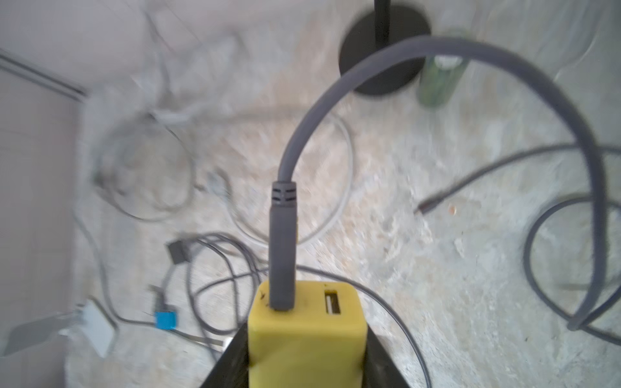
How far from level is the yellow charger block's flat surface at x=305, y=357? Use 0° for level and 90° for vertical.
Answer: 24 degrees.
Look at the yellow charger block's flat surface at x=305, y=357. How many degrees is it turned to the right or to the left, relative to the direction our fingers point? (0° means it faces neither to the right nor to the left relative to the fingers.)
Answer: Left by 1 degree.
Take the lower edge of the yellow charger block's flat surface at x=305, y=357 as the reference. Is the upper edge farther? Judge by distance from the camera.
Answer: Nope.
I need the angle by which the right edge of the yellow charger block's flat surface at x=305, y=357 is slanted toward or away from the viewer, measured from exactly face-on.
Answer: 0 degrees.
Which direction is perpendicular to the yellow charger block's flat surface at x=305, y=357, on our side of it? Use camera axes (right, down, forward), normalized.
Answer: x=0.03, y=0.10, z=-0.99
